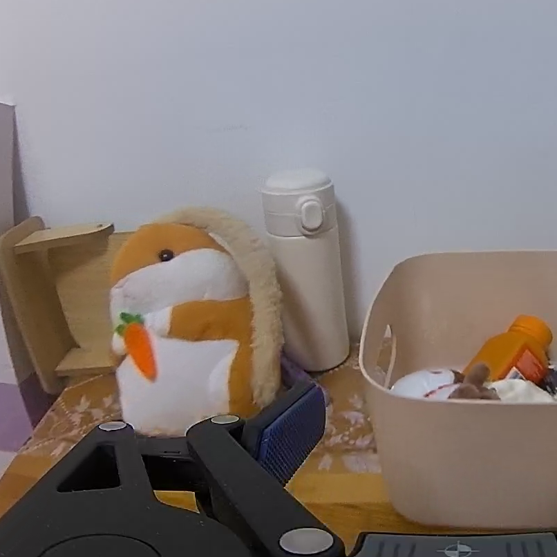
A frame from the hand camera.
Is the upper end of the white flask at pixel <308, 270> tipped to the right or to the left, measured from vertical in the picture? Left
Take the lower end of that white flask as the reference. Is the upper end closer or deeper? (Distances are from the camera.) Closer
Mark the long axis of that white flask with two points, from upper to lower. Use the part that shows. <294, 169> and <326, 370>
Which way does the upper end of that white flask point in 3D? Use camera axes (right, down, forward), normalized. (-0.17, -0.90, -0.39)
